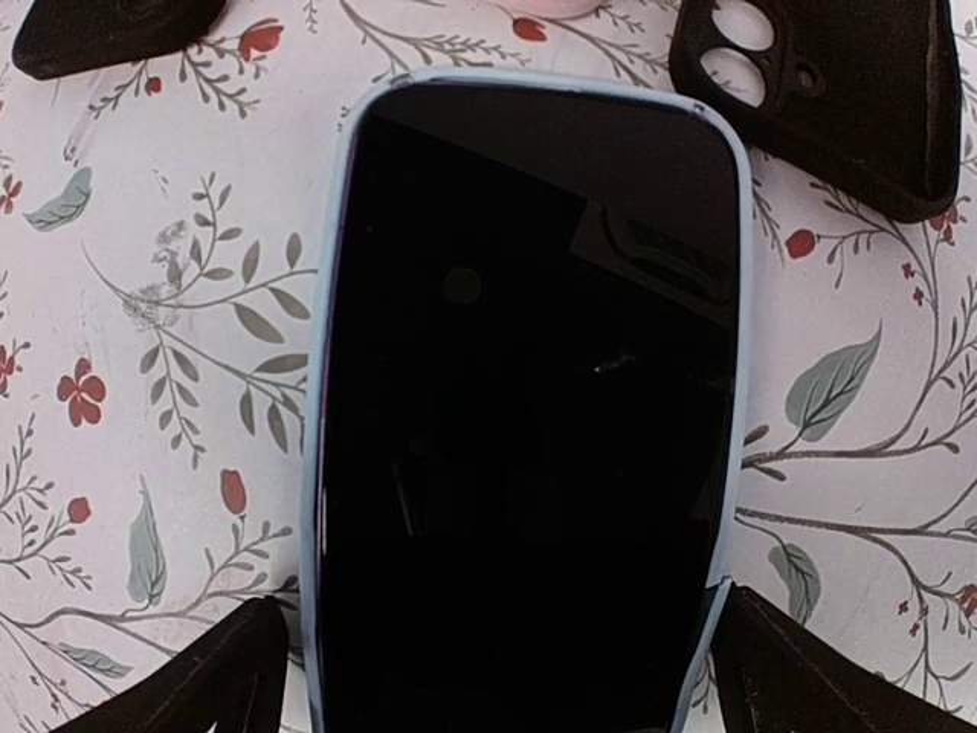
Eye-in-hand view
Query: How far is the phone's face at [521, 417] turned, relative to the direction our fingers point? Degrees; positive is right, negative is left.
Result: 0
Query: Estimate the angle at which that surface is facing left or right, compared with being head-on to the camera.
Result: 3 degrees right
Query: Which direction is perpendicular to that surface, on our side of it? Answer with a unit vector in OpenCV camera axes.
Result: [-0.01, 0.00, -1.00]
